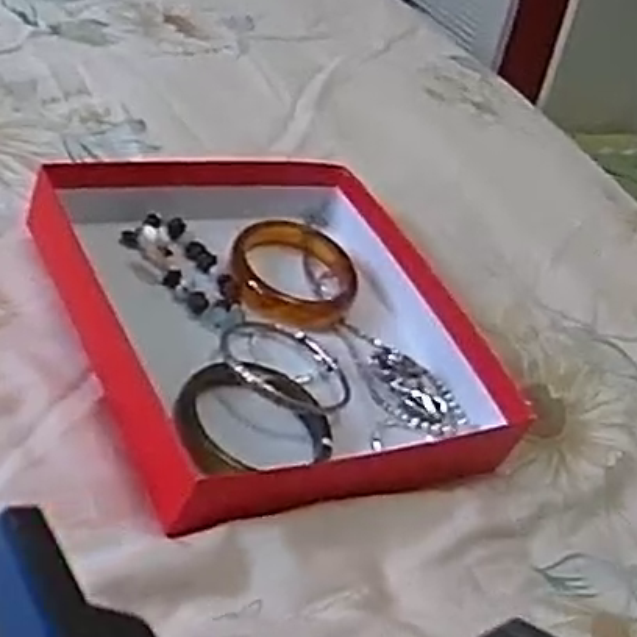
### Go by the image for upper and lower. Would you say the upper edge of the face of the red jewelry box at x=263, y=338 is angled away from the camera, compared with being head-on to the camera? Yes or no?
Yes.

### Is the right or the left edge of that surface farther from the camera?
Right.

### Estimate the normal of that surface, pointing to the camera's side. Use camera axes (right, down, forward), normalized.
[0.38, -0.73, -0.57]

